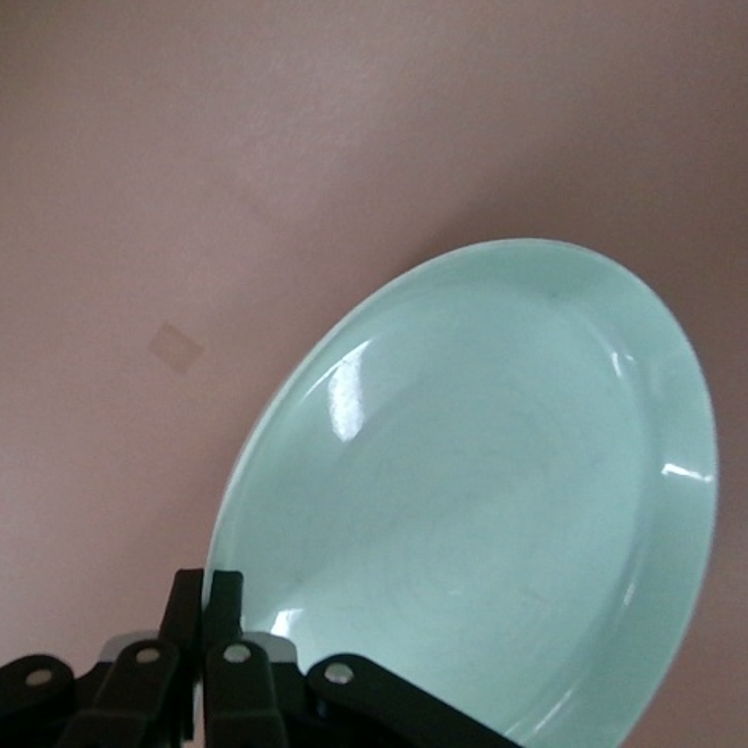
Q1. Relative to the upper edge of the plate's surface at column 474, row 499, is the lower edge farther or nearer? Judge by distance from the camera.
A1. farther

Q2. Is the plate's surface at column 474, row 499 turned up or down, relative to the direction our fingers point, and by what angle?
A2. 6 degrees down

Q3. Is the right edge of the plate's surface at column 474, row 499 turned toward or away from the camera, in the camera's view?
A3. away from the camera

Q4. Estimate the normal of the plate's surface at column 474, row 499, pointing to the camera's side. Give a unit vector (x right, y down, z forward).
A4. [0.51, 0.18, -0.84]

